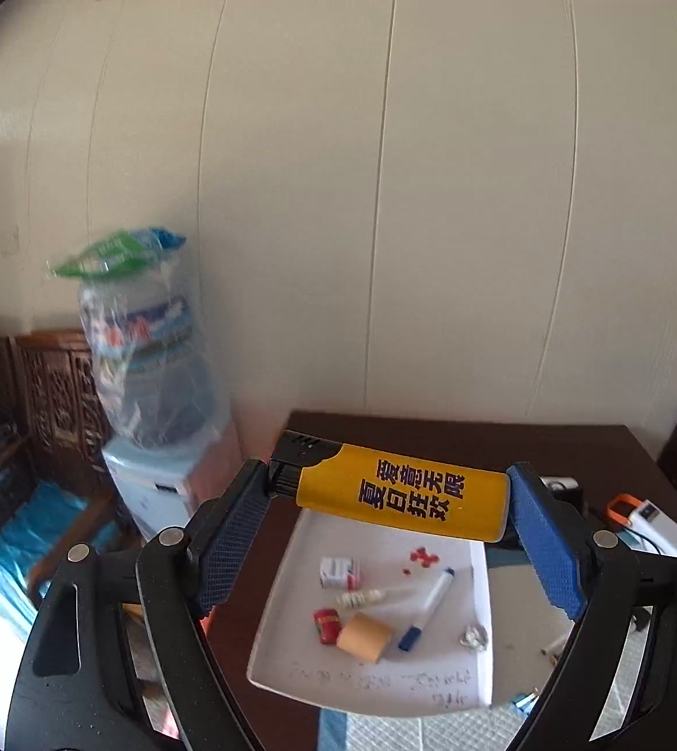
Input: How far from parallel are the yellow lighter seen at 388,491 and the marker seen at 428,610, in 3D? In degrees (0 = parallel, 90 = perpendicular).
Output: 72 deg.
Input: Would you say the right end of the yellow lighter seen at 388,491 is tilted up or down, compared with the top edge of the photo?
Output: Down.
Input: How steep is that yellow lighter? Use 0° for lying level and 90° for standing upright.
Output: 2 deg.
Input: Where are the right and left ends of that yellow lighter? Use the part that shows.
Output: 508,512 and 270,461
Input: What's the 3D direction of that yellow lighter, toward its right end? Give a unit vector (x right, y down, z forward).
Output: [0.95, 0.18, -0.27]
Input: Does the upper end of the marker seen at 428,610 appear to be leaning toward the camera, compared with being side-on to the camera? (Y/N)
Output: N
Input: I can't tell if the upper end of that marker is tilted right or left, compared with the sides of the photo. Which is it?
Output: Right.
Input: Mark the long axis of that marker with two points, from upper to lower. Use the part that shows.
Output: 452,568 and 402,650
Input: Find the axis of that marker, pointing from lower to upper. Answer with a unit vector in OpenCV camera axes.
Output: [0.60, -0.35, 0.72]
